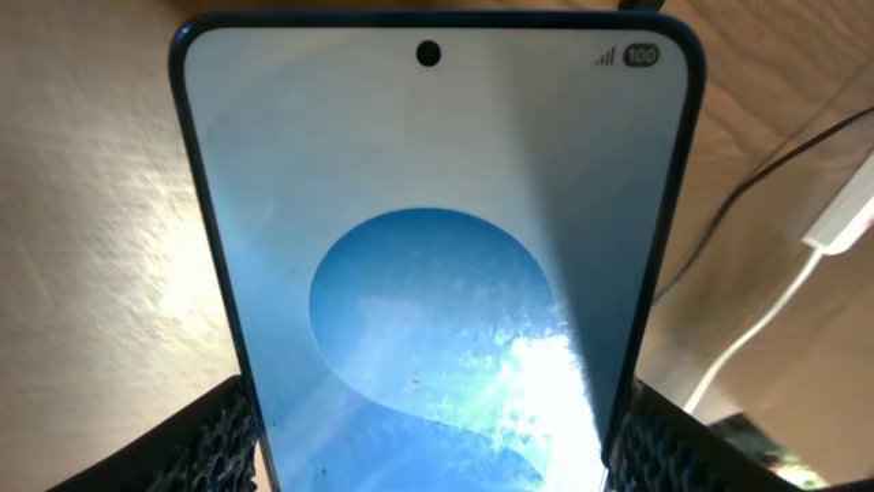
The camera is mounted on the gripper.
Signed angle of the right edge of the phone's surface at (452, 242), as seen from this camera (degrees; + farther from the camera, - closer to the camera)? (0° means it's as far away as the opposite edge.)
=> -1
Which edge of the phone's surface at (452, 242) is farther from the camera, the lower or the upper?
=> The lower edge
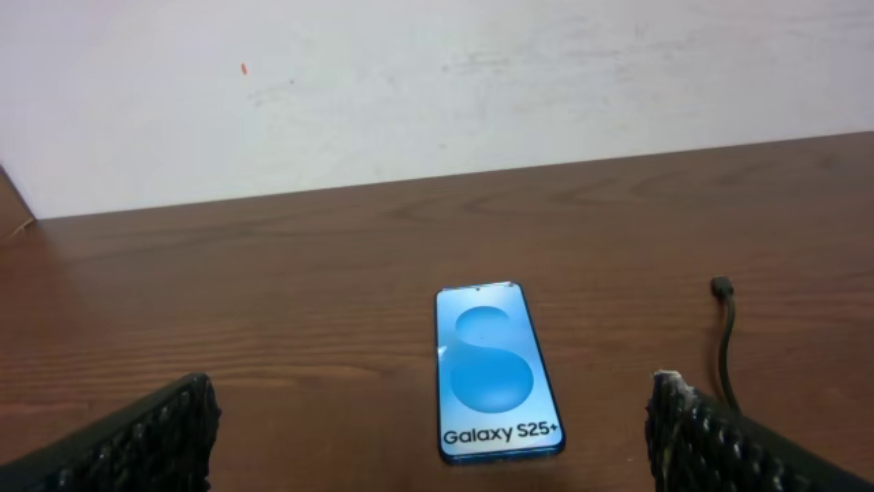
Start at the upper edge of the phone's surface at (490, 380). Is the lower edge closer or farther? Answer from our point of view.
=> Closer
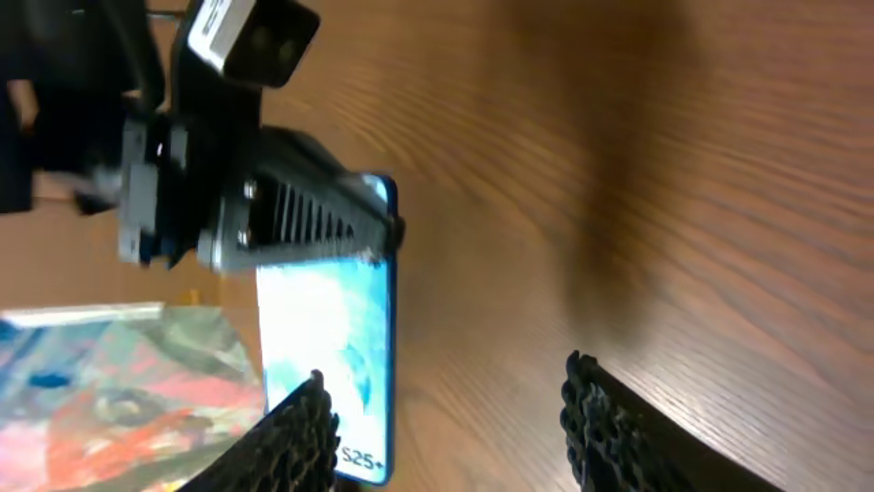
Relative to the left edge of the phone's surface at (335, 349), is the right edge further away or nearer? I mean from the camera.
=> Nearer
